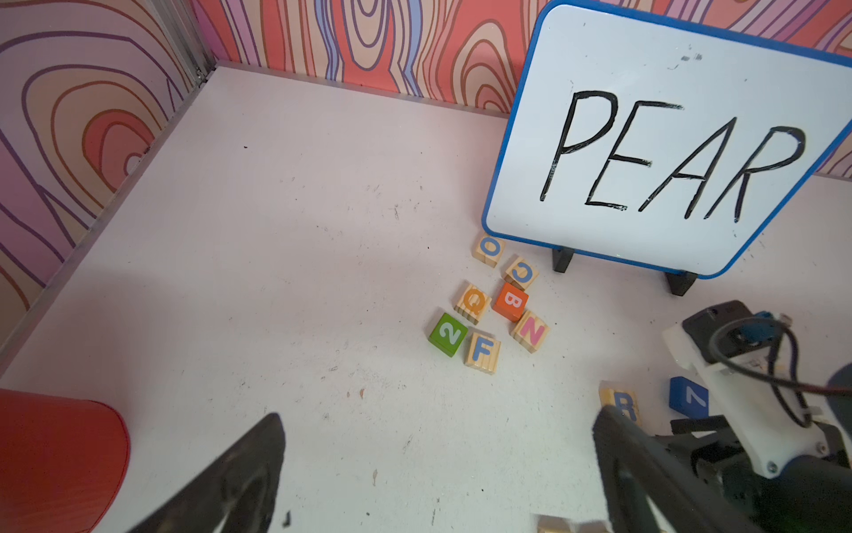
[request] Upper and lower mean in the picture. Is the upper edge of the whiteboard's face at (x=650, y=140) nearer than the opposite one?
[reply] yep
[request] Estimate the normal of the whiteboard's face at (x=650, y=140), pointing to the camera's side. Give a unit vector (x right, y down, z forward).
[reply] (-0.09, 0.57, -0.81)
